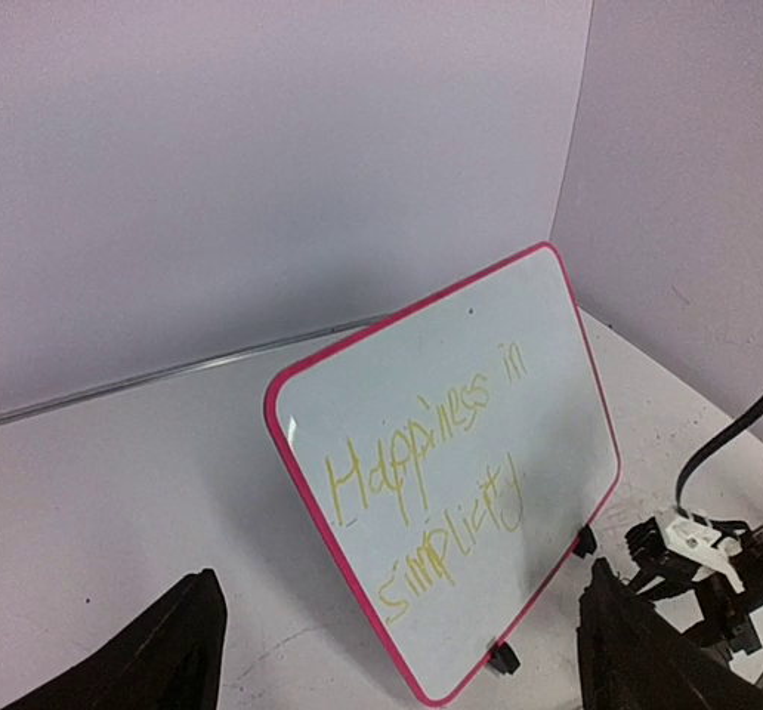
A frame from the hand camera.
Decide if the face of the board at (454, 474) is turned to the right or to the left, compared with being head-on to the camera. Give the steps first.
Normal (right, down, forward): [0.63, -0.10, -0.77]
Result: to the right

